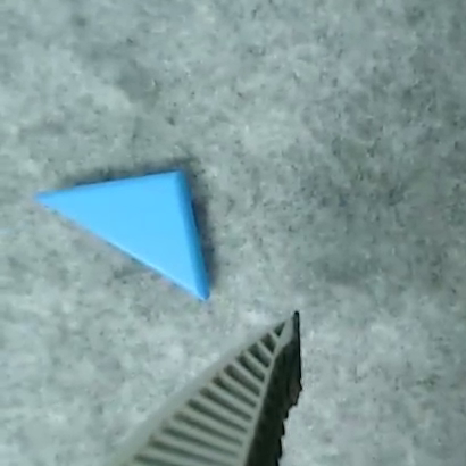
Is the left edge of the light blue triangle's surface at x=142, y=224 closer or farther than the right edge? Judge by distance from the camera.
farther
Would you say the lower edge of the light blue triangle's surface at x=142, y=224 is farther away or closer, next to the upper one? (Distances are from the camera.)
farther away
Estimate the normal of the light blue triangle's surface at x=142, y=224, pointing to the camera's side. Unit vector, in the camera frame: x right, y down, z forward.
[-0.20, 0.19, -0.96]
